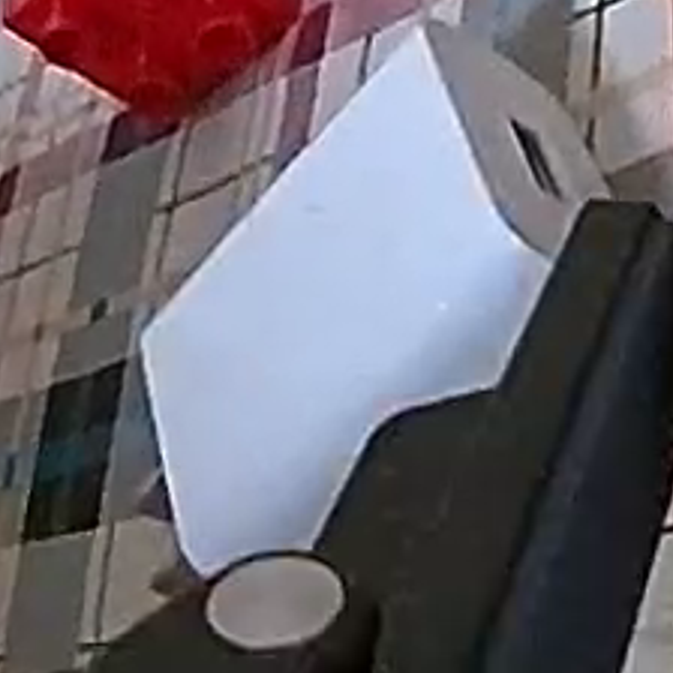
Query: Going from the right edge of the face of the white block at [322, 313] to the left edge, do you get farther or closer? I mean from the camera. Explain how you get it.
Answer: Normal (right, down, forward): x=-0.76, y=-0.37, z=-0.54
Result: Farther
